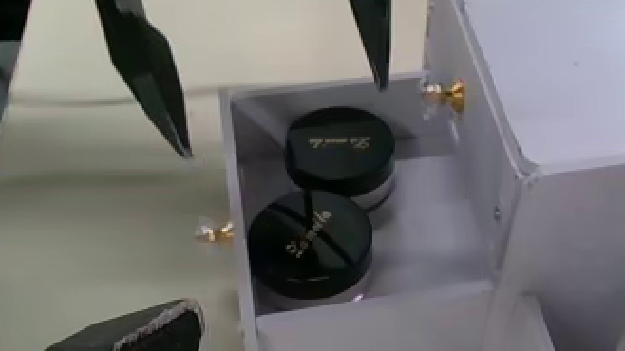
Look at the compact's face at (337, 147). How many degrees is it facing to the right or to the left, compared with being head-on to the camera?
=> to the left by 2 deg
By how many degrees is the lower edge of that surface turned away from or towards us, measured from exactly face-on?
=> towards us by 46 deg
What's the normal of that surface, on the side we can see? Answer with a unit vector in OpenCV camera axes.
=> [-0.05, -0.69, -0.72]
